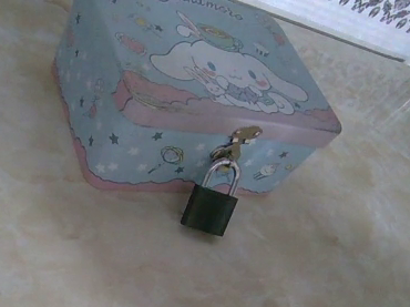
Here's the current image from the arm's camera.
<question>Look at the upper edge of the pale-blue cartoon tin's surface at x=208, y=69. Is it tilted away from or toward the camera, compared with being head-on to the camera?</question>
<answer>away</answer>
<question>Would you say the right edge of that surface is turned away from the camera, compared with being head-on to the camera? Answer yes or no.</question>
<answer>yes</answer>
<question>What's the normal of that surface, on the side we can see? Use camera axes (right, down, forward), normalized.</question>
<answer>(0.53, -0.64, -0.56)</answer>
